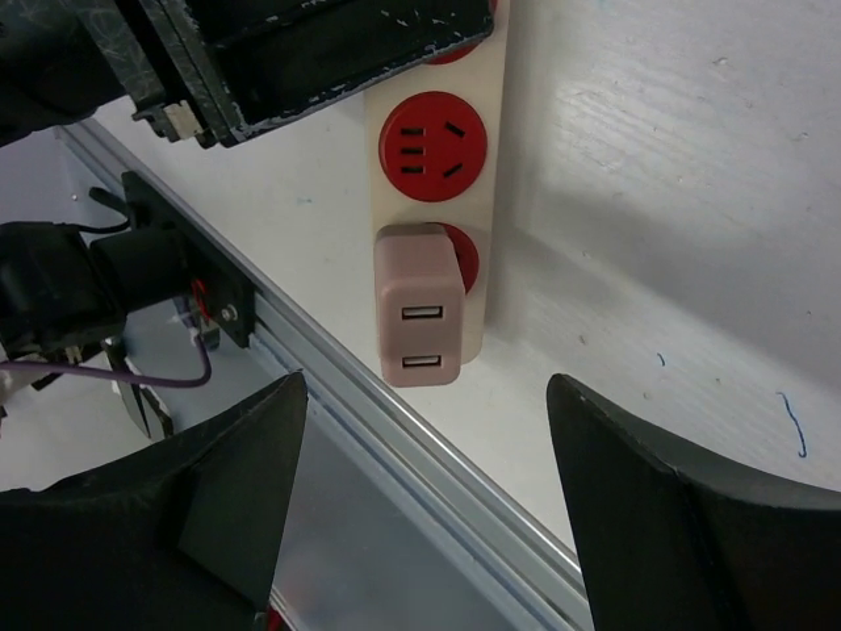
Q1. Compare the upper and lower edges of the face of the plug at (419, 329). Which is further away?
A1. Lower

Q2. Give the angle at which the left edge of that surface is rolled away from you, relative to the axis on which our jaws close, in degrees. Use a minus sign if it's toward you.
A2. -4

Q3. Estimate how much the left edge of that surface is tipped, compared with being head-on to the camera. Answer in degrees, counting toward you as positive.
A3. 4

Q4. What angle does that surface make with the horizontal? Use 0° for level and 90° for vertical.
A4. 46°

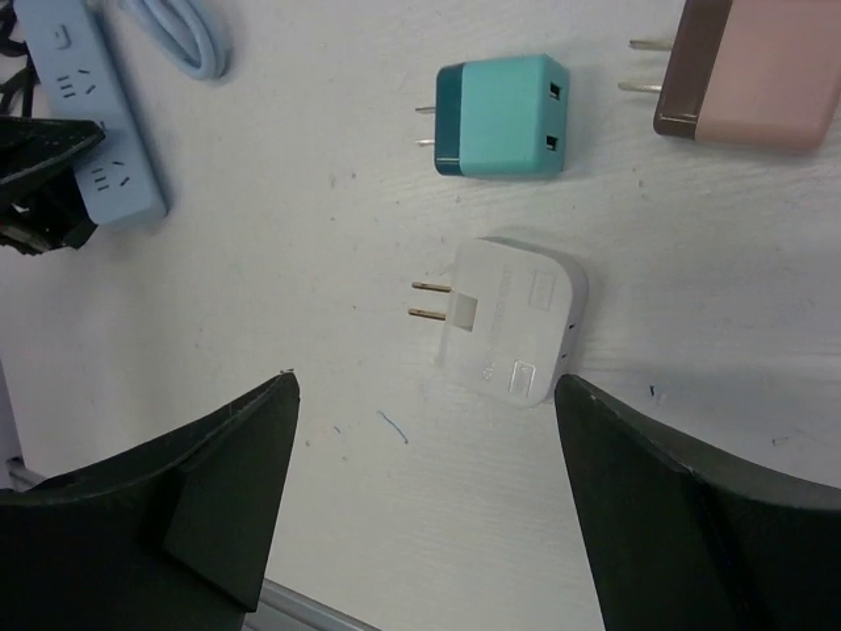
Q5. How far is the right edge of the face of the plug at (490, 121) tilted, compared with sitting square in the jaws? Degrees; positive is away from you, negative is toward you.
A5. -31

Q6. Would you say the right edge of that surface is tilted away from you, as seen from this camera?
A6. No

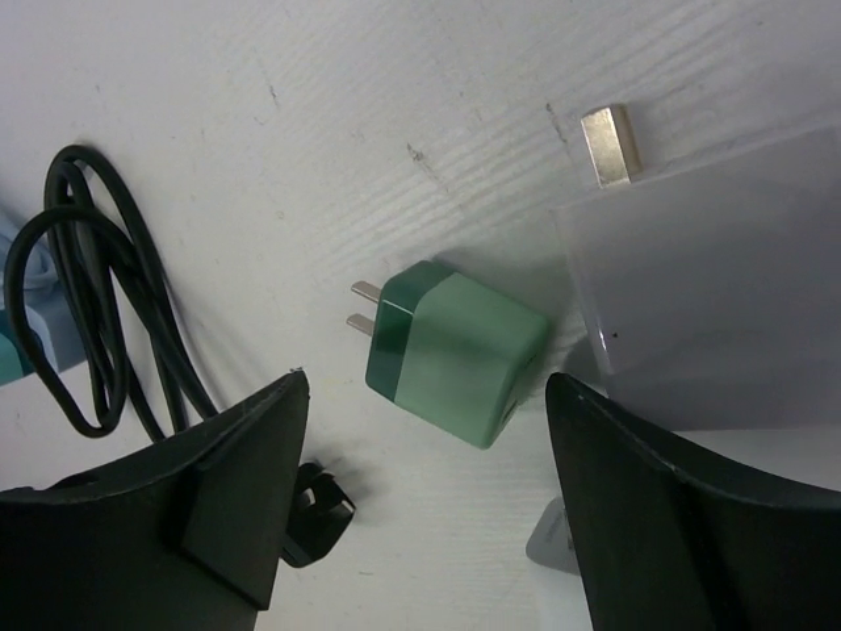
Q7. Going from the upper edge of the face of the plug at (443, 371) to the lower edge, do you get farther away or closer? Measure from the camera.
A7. Farther away

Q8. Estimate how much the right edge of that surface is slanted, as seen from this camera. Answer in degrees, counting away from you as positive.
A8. -28

